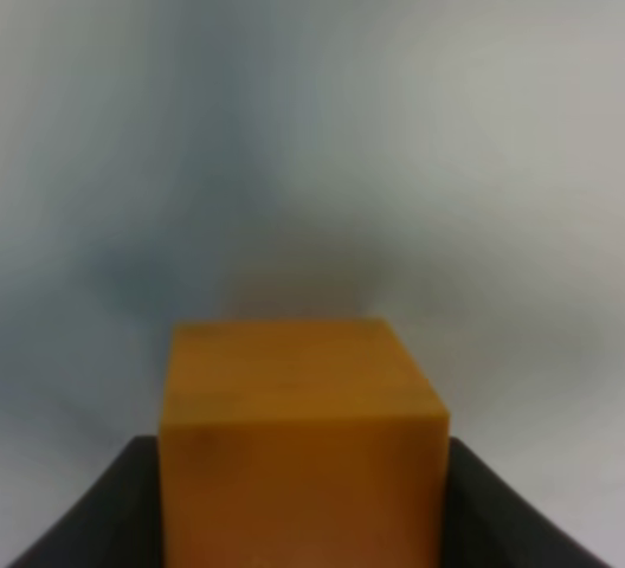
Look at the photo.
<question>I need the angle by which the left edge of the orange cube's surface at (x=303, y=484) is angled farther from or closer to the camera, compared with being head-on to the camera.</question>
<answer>9 deg closer</answer>
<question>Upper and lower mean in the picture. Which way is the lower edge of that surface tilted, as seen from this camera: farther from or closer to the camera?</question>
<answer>farther</answer>
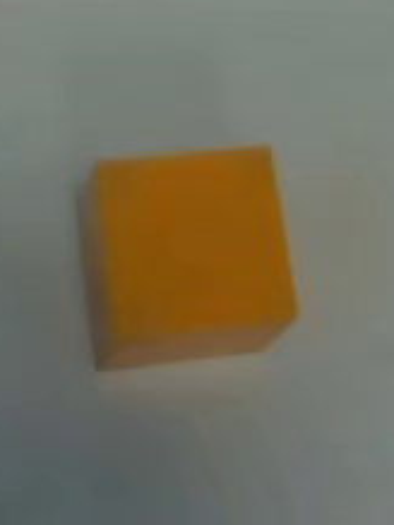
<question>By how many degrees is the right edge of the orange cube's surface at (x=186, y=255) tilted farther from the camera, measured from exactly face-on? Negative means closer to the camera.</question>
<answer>7</answer>
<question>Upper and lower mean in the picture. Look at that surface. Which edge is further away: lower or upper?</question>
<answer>upper</answer>
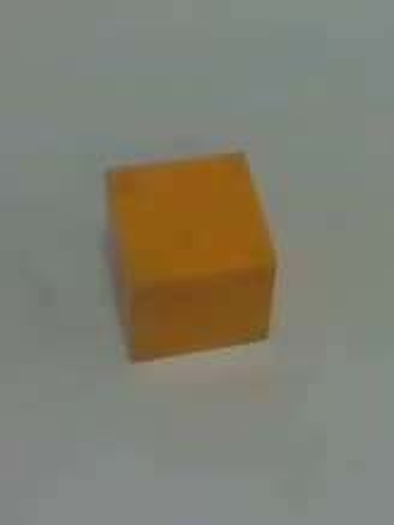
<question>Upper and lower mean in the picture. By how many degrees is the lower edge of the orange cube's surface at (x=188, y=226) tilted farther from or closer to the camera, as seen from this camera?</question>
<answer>36 deg closer</answer>
